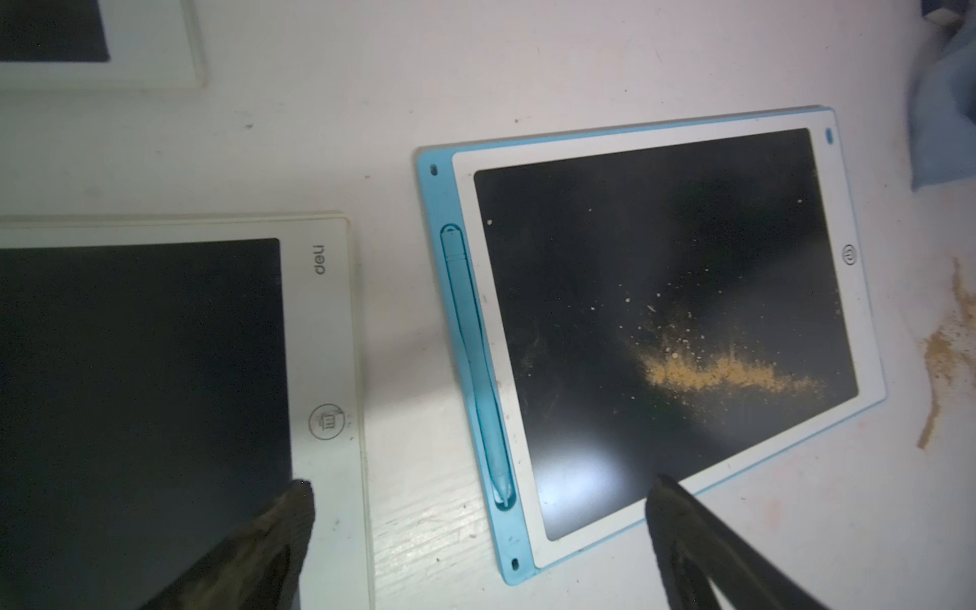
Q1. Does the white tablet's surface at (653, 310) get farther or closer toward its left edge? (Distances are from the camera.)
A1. Closer.

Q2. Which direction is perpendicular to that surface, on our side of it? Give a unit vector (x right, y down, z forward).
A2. (0.29, -0.03, -0.96)

